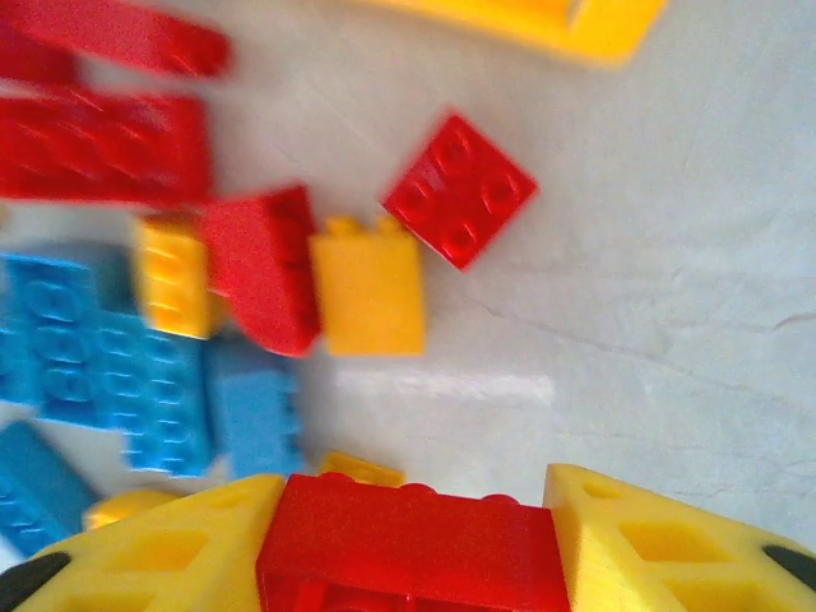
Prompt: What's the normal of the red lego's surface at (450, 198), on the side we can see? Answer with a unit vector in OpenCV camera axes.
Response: [-0.12, 0.31, -0.94]

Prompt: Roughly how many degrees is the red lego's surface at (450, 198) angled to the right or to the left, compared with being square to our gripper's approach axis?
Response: 7° to the left

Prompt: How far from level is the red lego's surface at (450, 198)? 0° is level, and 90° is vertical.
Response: 3°

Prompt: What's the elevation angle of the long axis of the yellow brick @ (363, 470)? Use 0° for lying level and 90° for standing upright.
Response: 2°

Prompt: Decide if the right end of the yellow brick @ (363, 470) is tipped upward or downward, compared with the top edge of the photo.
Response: downward

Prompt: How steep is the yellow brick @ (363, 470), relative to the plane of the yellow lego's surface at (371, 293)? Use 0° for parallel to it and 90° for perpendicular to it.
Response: 0°

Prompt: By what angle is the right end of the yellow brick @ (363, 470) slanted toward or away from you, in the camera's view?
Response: 1° away from me

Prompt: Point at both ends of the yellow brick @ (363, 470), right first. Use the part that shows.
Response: (403, 483) and (323, 458)

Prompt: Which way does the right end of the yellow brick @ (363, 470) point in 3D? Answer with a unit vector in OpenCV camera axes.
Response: [0.95, 0.30, 0.00]

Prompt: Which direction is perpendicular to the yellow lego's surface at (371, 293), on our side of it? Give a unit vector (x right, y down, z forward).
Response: [-0.11, 0.34, -0.93]

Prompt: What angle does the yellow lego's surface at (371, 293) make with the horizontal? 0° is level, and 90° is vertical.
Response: 2°

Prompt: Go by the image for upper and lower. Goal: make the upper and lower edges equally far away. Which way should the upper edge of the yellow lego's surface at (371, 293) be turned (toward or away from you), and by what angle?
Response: turn it 19° away from me

